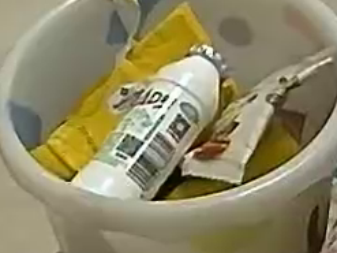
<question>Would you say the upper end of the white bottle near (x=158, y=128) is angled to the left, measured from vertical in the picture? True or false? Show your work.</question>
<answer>Ends: upper (x=214, y=50); lower (x=102, y=206)
Result: false</answer>
